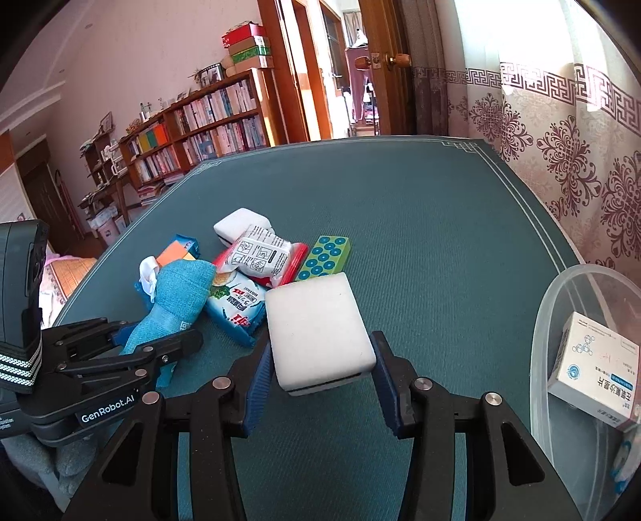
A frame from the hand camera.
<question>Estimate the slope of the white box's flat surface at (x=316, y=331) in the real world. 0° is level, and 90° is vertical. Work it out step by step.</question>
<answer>Normal (right, down, forward): [-0.12, -0.67, -0.73]
Up: [-0.18, -0.73, -0.66]
Result: 6 degrees</answer>
